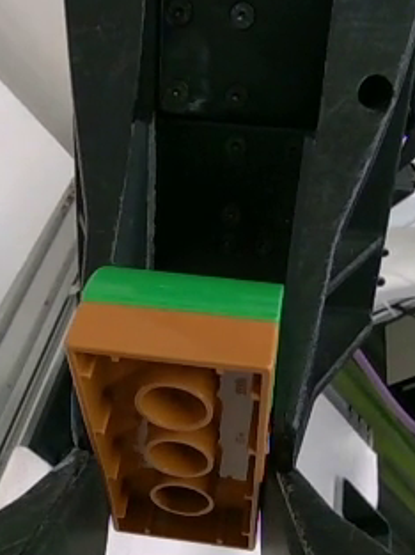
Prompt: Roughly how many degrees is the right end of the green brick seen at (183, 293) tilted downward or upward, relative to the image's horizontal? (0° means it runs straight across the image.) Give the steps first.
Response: Ends: right (281, 304); left (85, 281)
Result: 7 deg downward

